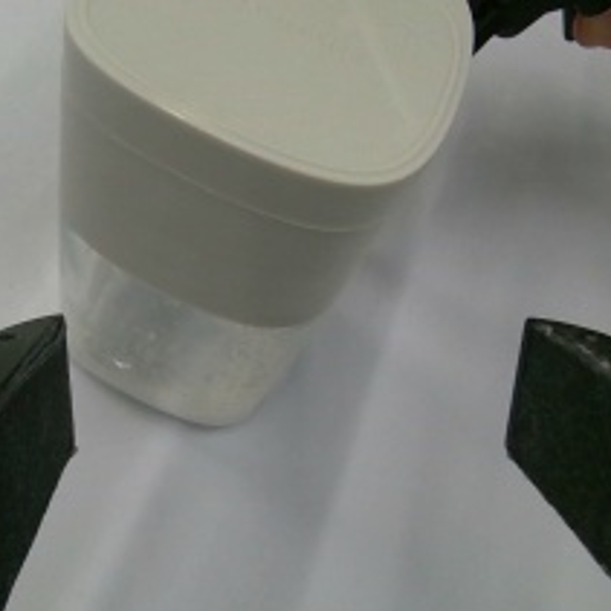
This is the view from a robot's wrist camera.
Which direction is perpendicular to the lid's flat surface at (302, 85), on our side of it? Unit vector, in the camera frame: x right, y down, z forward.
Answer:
(0.33, -0.47, -0.82)
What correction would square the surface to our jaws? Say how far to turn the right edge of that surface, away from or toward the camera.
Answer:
turn it 13° toward the camera
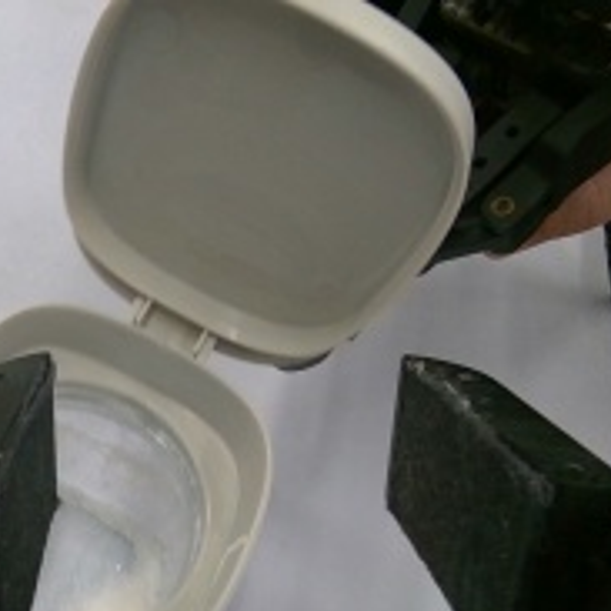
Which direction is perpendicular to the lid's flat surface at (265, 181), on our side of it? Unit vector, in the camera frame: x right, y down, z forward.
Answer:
(-0.21, 0.61, -0.76)
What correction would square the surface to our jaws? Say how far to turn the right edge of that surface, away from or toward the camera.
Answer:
turn it 20° away from the camera
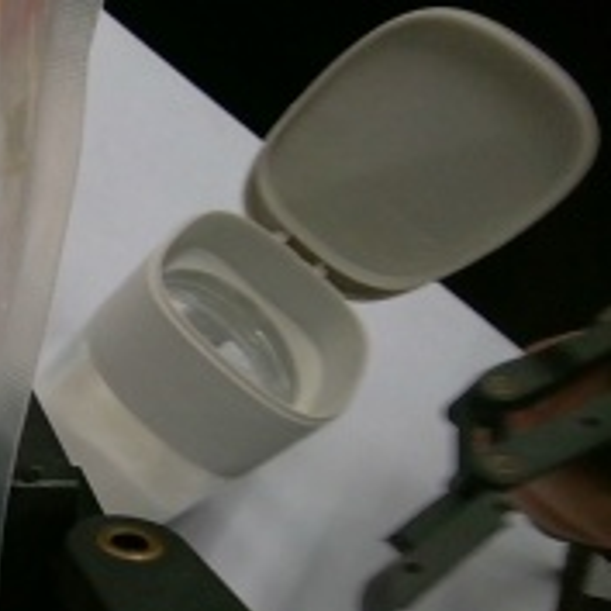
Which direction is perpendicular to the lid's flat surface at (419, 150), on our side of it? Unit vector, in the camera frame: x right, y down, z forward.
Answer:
(-0.26, 0.38, -0.89)
